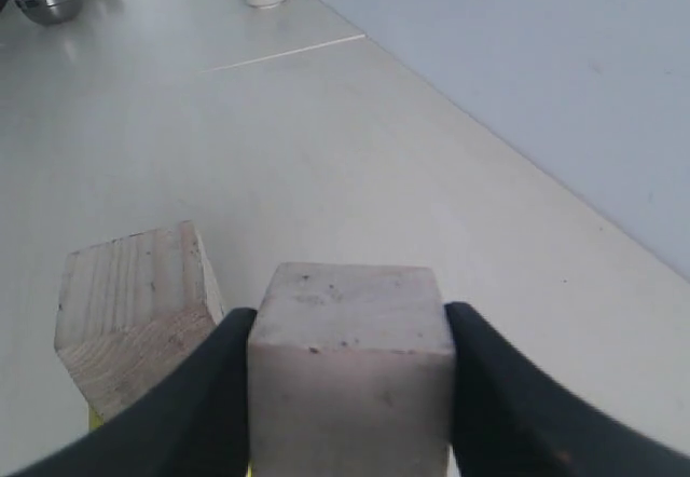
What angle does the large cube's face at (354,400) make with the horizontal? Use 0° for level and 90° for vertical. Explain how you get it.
Normal (right, down, forward): x=-0.05, y=0.28, z=-0.96
Up: x=-0.10, y=-0.75, z=-0.65
Result: 65 degrees

